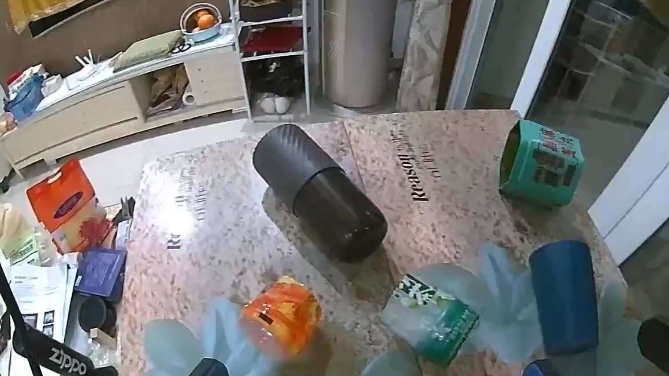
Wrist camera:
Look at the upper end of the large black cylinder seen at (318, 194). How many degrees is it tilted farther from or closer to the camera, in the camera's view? 27 degrees farther.
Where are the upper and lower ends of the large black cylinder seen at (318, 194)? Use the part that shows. (266, 133) and (371, 255)
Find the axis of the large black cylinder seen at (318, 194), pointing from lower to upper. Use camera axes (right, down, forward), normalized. (-0.60, -0.68, 0.42)
